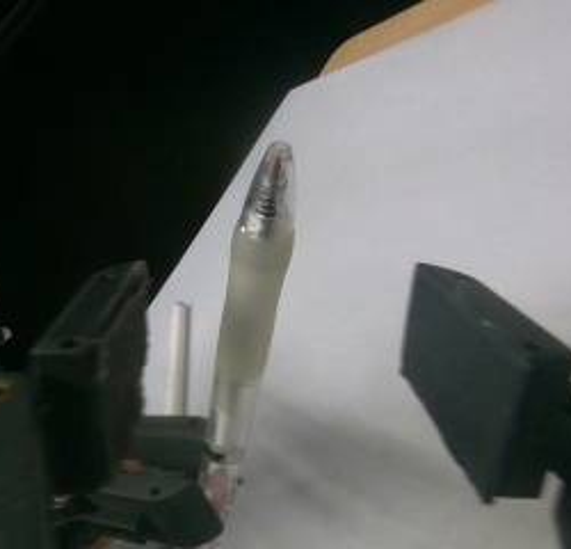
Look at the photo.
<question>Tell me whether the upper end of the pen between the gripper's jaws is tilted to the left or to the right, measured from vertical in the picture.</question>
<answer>right</answer>
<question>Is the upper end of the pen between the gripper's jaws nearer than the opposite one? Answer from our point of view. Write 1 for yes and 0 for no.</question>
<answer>1</answer>
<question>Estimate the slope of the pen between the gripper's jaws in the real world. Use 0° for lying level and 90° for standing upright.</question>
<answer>38°</answer>
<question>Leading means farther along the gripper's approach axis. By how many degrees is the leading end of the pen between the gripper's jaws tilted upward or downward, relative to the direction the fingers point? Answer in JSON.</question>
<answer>{"direction": "down", "degrees": 69}</answer>
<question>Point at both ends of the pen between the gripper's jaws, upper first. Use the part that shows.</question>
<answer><283, 143> and <210, 513></answer>
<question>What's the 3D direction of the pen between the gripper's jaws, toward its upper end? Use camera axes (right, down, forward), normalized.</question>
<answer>x=0.18, y=-0.77, z=-0.61</answer>
